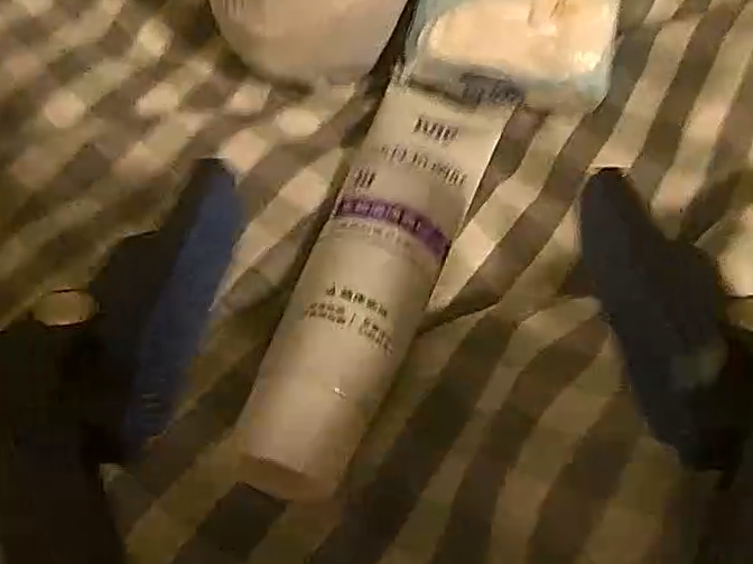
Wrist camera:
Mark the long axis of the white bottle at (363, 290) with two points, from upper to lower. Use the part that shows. (446, 79) and (276, 496)
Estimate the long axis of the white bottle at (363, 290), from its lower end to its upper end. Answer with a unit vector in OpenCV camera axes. (0.29, -0.75, 0.59)
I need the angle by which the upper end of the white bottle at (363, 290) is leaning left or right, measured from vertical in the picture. right by 22 degrees
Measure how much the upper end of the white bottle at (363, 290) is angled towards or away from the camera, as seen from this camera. away by 40 degrees
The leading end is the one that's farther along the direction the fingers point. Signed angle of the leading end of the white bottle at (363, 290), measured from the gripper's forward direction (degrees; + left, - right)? -15
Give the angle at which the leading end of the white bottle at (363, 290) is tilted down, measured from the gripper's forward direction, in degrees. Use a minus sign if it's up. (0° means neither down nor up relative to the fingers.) -13
